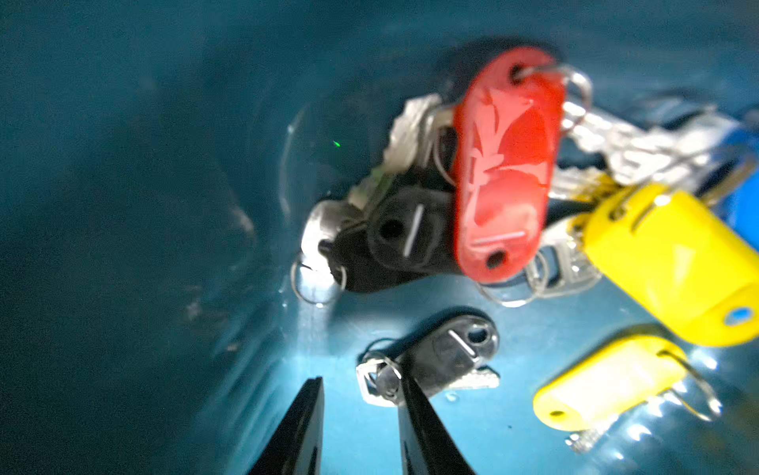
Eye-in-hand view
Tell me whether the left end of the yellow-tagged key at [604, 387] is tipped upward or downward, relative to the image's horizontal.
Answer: downward
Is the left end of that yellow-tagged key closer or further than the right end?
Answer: further
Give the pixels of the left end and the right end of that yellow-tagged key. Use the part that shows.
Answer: [542, 424] and [675, 344]
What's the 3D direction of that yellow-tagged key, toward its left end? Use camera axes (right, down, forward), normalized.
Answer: x=-0.51, y=0.74, z=0.43
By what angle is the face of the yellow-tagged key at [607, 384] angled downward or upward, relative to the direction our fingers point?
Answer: upward by 2°
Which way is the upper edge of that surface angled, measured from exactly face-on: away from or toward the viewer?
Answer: toward the viewer
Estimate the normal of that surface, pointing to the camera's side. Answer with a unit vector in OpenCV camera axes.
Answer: x=-0.18, y=0.40, z=-0.90
